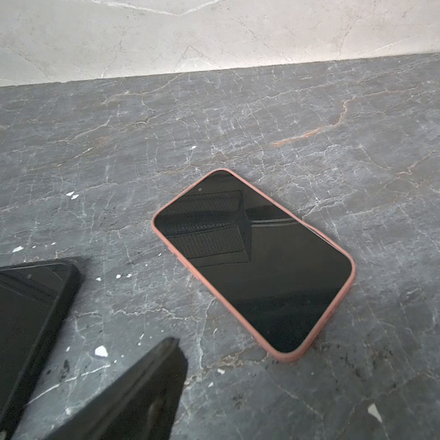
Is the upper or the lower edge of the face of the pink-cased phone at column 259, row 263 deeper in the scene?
The upper edge.
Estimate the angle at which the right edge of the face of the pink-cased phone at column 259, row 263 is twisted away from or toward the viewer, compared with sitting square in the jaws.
3° toward the viewer.
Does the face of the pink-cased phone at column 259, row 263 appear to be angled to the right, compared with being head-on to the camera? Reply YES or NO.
NO
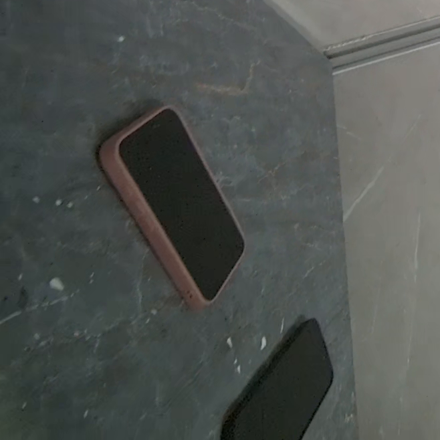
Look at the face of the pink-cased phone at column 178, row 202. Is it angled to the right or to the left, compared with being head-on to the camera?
To the right.
